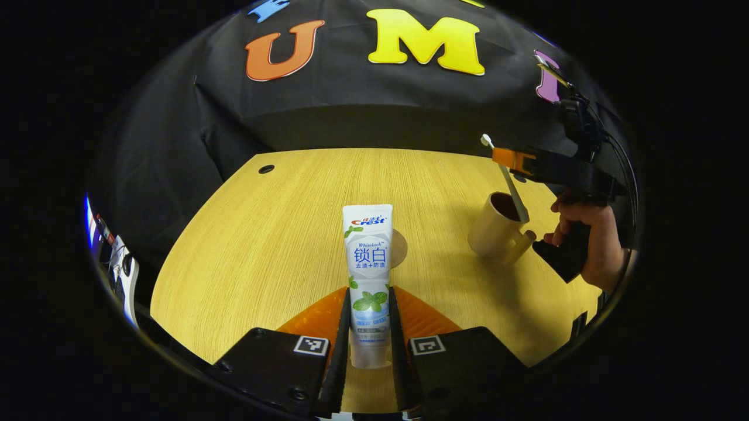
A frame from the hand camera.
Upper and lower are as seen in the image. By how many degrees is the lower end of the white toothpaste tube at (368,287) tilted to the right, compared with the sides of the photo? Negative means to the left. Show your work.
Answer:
Ends: lower (370,368); upper (366,204)
Result: 1
